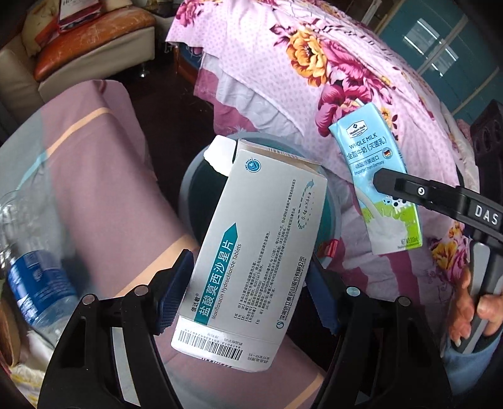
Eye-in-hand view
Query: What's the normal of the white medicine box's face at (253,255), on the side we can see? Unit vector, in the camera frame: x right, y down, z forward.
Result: (0.11, -0.28, -0.95)
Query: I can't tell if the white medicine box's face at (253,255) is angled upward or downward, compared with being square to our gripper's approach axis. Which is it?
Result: Upward.
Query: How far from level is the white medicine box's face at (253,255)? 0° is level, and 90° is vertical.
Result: 11 degrees.
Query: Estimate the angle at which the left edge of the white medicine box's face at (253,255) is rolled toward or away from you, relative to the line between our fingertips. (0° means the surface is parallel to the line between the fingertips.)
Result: 4 degrees toward me.
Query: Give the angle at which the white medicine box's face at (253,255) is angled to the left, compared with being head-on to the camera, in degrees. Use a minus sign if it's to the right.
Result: -7
